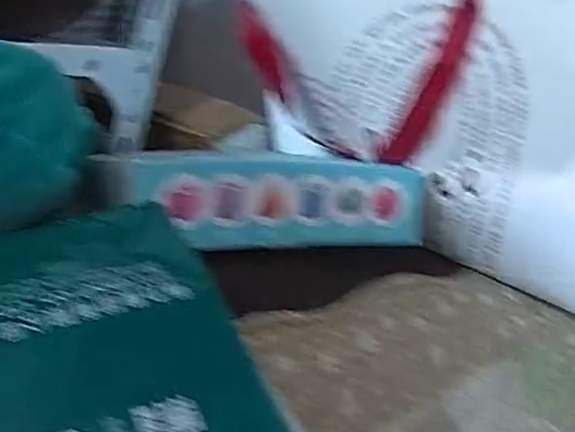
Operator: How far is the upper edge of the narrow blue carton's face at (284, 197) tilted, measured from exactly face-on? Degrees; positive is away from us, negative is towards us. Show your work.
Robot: Normal (right, down, forward): x=0.50, y=0.10, z=-0.86
Result: -5
